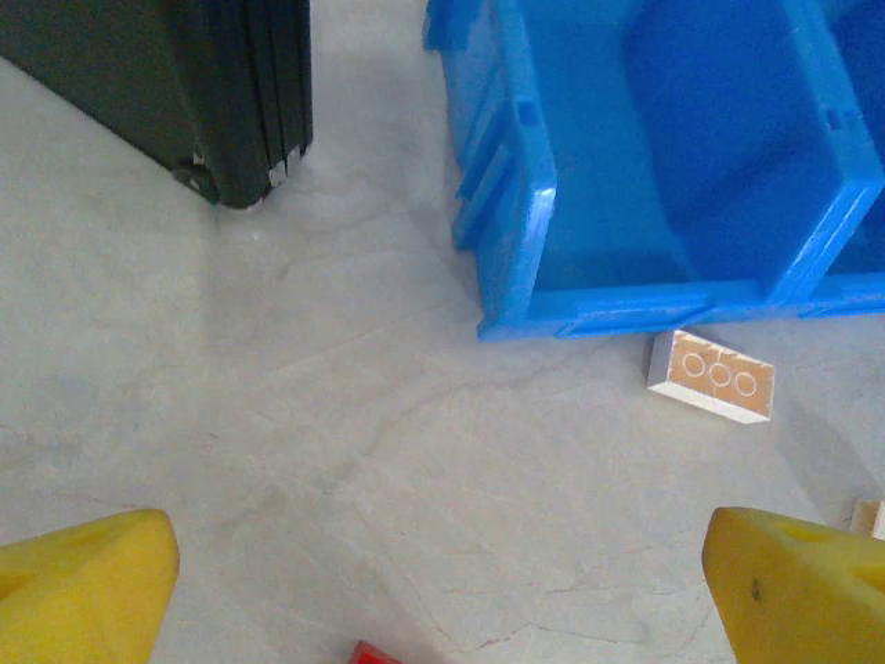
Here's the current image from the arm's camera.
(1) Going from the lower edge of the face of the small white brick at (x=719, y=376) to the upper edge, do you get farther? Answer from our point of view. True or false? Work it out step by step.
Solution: Normal (right, down, forward): x=0.18, y=-0.29, z=-0.94
Result: True
